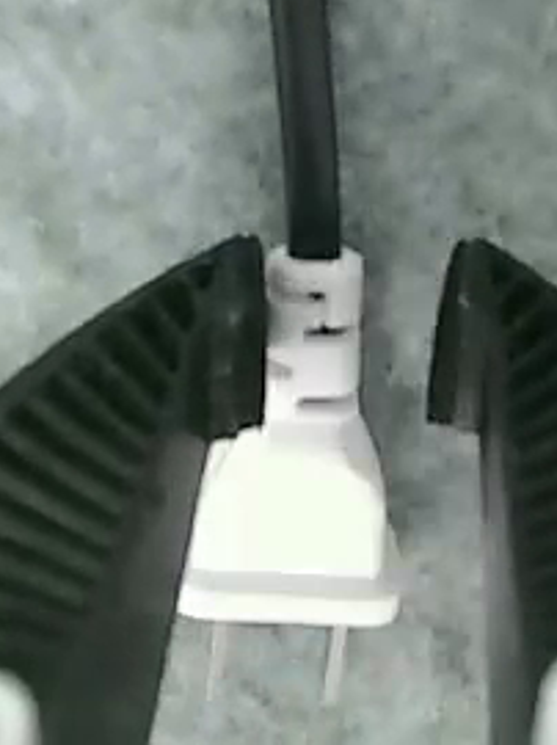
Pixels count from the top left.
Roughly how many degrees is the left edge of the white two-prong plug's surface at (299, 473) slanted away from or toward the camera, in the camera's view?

4° away.

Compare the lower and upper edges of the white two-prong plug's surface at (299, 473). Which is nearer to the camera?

Upper.

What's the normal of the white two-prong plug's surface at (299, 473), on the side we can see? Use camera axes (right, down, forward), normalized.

x=-0.08, y=0.50, z=-0.86

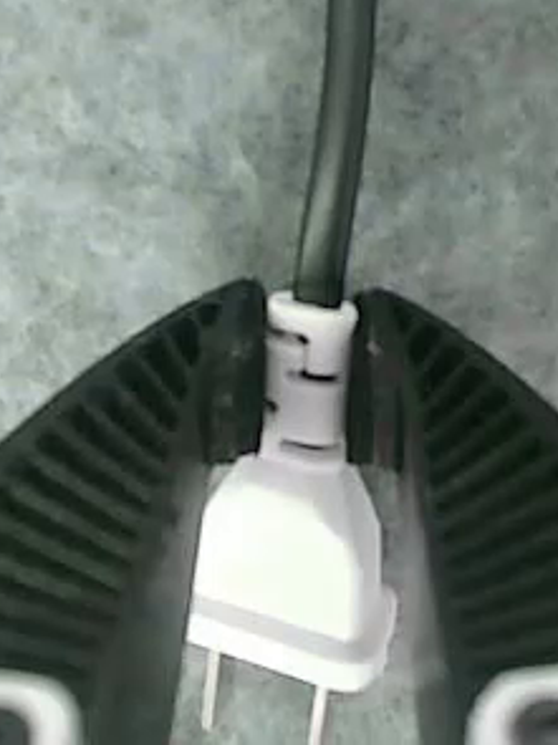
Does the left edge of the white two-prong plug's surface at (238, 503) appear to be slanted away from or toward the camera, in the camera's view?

Away.

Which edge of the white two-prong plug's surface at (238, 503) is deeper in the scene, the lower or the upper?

Lower.

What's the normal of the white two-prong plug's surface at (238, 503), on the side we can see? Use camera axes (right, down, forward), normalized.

x=-0.30, y=0.34, z=-0.89

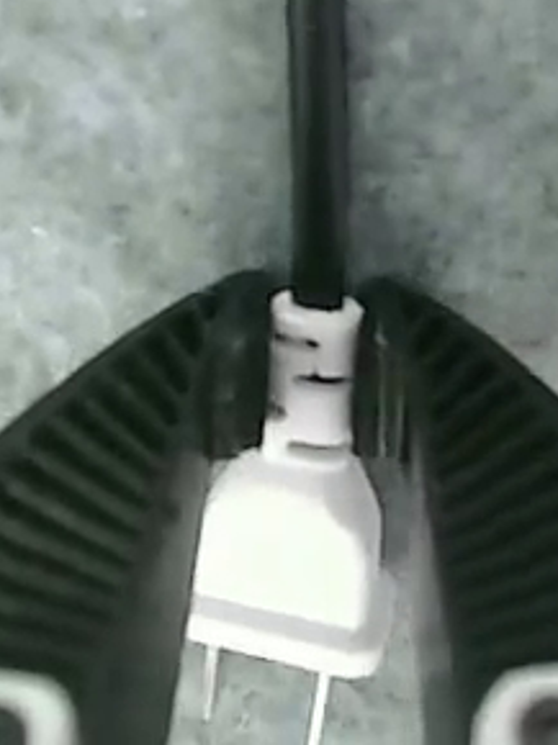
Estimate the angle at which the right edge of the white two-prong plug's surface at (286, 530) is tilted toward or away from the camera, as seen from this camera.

14° toward.

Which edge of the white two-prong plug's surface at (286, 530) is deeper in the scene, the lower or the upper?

Lower.

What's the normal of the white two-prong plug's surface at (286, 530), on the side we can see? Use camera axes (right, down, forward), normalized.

x=-0.20, y=0.49, z=-0.85

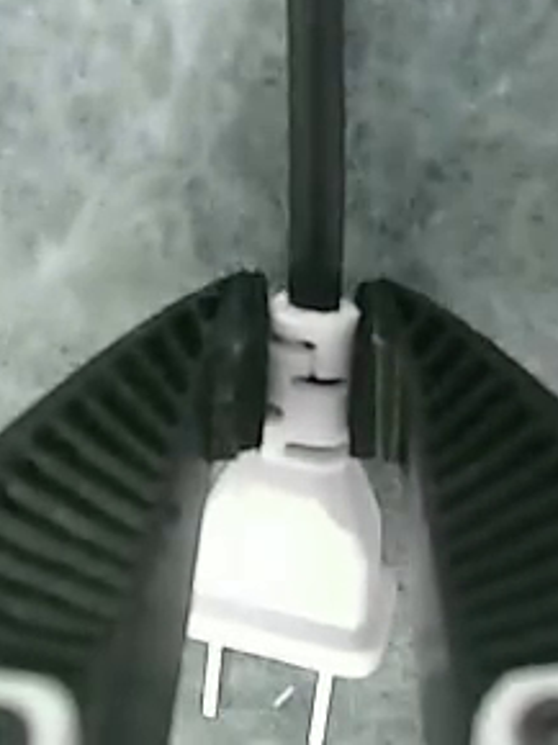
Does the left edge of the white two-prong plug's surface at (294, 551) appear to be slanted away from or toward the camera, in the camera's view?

Away.

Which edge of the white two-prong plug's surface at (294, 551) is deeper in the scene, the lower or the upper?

Lower.

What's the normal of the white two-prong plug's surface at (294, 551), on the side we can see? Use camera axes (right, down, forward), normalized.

x=-0.17, y=0.39, z=-0.90

